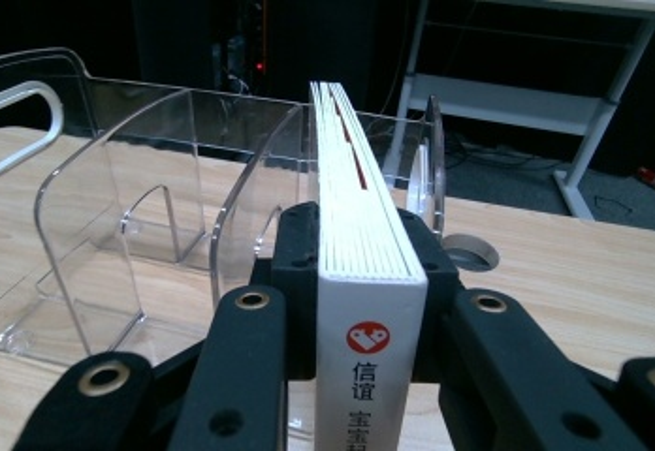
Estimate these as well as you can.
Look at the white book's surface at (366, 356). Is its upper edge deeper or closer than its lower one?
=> closer
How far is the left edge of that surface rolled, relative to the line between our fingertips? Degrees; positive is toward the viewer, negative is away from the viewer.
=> 2
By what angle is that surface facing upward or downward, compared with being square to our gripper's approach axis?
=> downward by 6 degrees
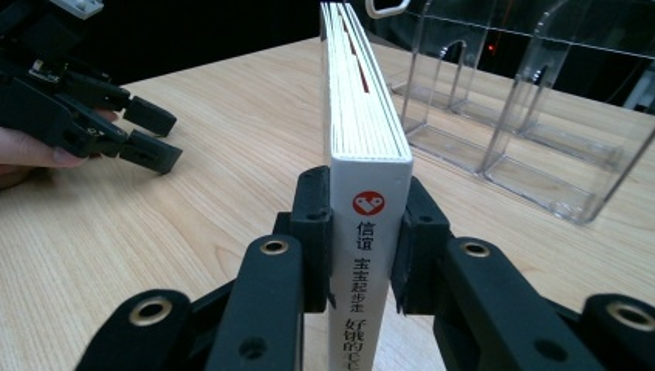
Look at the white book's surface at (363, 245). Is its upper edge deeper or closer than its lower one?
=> closer
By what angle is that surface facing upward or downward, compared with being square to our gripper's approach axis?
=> downward by 13 degrees
